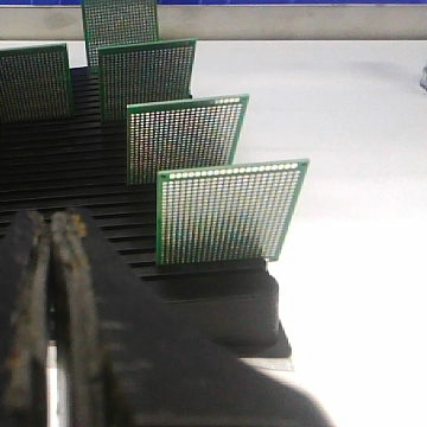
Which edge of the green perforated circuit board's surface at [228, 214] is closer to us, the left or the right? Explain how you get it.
Normal (right, down, forward): (0.20, 0.82, -0.53)
Result: the left edge
